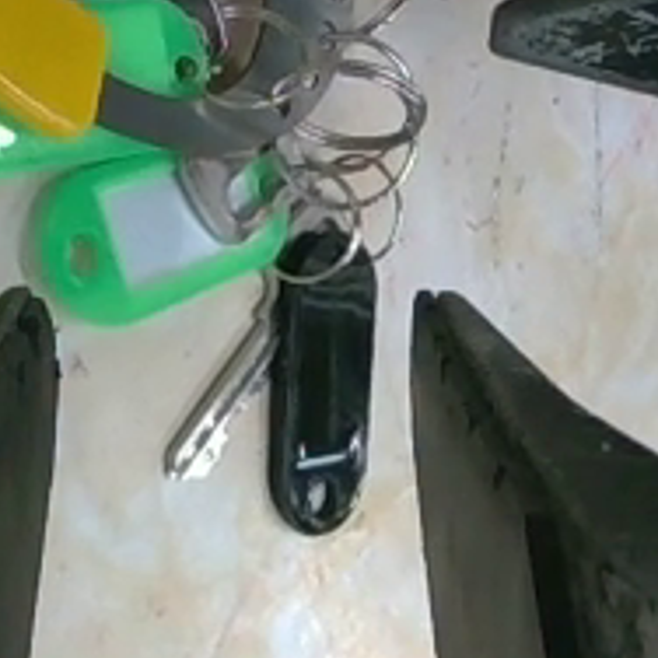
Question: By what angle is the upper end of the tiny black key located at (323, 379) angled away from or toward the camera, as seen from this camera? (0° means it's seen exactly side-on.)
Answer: Toward by 5 deg

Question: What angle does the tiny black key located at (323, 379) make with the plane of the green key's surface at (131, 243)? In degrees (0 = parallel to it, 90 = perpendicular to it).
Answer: 5 deg

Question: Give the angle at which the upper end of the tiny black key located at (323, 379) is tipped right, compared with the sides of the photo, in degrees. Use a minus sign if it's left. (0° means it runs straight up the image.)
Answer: 5

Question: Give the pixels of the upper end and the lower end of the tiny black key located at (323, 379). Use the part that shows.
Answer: (335, 229) and (310, 534)

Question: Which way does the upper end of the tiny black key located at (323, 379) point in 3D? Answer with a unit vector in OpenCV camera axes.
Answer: [0.09, -1.00, -0.05]

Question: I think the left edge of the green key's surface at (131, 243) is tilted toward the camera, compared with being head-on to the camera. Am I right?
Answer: Yes

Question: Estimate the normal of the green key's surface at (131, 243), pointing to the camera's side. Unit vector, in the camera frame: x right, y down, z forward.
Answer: [0.74, 0.01, -0.67]

